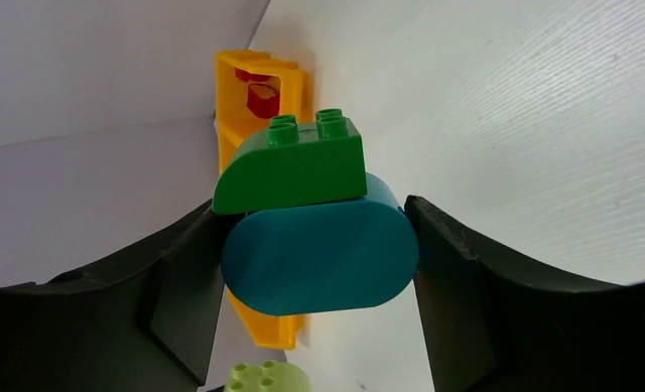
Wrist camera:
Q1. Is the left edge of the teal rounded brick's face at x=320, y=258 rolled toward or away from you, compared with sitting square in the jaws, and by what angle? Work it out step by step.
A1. Normal (right, down, forward): [0.02, 0.34, -0.94]
Line between the fingertips: [1.00, -0.01, -0.01]
Result: 2° toward

